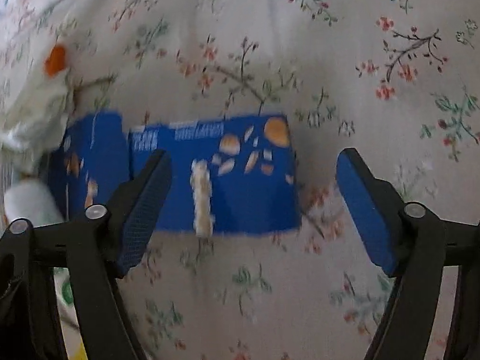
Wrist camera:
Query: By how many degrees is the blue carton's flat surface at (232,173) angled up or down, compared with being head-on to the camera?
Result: 6 degrees up
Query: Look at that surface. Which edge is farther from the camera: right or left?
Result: Left
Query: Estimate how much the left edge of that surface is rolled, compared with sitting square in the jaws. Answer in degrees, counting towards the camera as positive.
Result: -11
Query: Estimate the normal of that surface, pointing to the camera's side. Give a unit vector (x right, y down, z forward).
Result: (-0.24, -0.07, -0.97)
